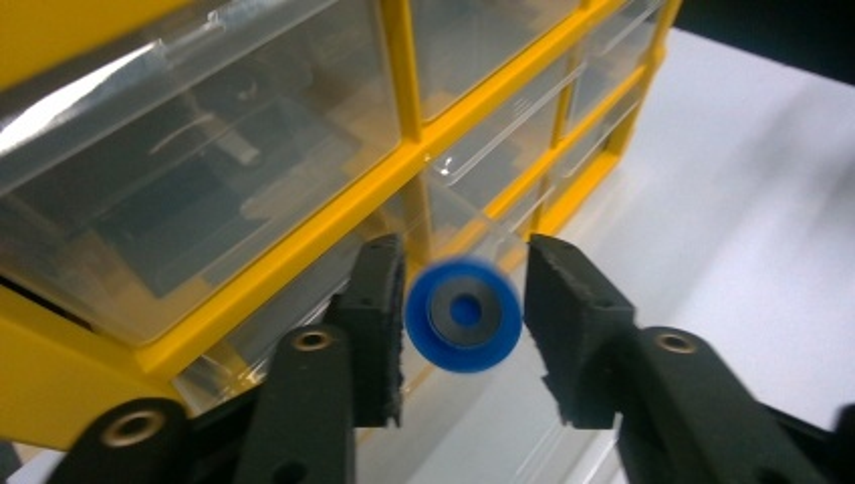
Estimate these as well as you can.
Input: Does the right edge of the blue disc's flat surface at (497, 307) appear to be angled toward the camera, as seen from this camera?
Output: Nope.
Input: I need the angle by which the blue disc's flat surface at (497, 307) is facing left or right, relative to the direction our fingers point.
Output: 7° right.
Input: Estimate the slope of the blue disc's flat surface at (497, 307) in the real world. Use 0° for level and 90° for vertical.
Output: 19°.
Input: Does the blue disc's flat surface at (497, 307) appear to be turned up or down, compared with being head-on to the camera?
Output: Up.
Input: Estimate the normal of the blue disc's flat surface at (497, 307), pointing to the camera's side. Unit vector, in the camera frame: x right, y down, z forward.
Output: x=0.09, y=-0.29, z=-0.95
